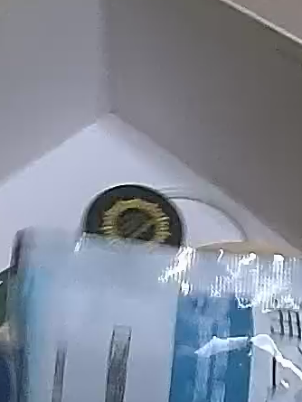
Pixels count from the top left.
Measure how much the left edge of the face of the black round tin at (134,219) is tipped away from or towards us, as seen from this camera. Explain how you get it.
Normal (right, down, forward): [0.08, -0.60, -0.80]
Result: 4 degrees towards
